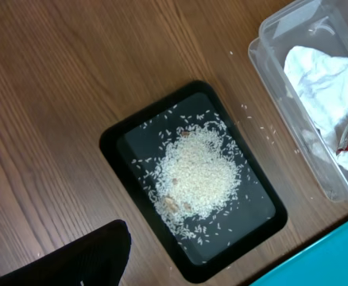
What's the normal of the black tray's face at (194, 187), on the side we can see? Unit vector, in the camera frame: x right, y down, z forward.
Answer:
[-0.13, -0.02, -0.99]
